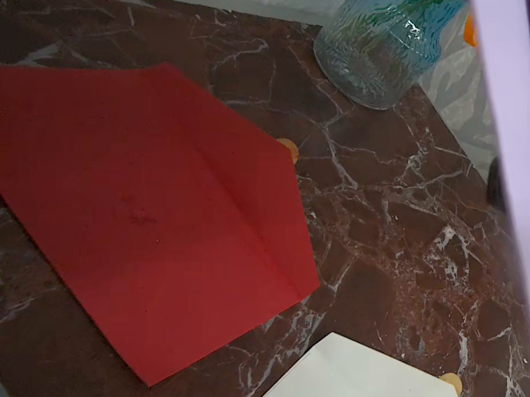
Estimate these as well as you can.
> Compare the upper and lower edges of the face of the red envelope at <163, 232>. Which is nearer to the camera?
The lower edge
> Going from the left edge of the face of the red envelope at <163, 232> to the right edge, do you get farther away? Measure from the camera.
Yes
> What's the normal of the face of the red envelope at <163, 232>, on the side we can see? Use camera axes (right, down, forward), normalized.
x=0.43, y=-0.52, z=-0.74
